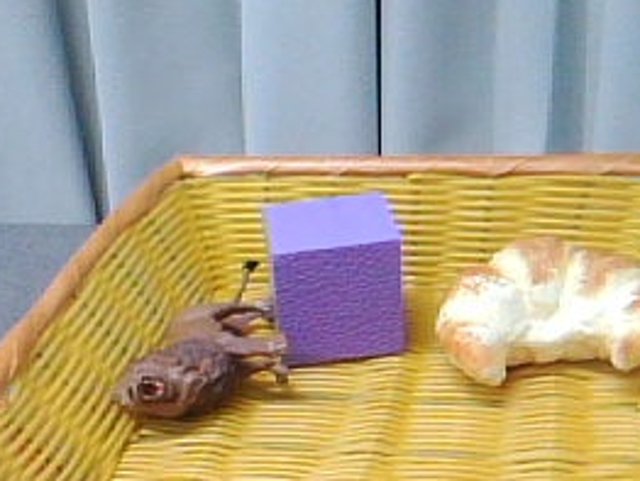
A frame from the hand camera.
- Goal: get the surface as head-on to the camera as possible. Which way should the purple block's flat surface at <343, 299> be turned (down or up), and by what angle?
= Turn it 27 deg up
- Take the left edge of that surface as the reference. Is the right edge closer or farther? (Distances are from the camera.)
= Farther
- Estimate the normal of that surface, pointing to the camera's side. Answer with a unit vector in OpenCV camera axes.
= x=0.15, y=0.40, z=-0.90
